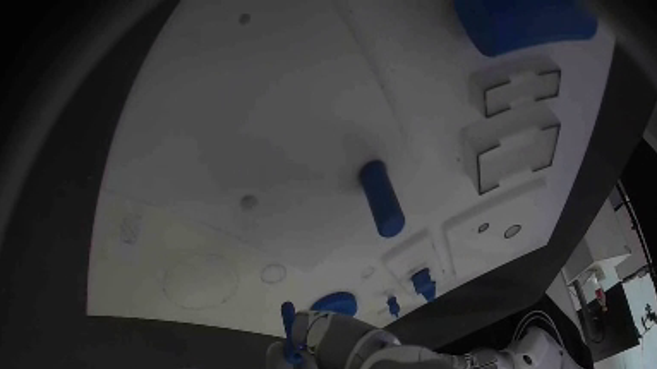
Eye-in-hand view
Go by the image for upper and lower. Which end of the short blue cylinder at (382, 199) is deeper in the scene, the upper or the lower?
the upper end

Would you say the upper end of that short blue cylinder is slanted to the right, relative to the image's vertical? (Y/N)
N

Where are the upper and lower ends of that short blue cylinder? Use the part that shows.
(368, 163) and (394, 235)

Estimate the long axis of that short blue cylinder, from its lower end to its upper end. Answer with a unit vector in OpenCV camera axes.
x=-0.25, y=-0.70, z=0.67

